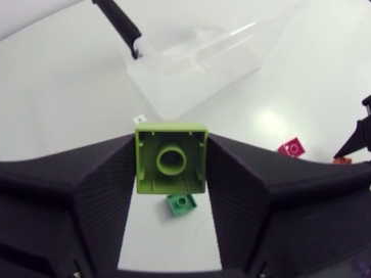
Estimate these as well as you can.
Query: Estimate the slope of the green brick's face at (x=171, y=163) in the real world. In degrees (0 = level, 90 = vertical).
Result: 35°
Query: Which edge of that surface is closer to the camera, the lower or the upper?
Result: The upper edge
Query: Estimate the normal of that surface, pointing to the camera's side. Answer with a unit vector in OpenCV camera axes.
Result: x=0.04, y=0.23, z=-0.97
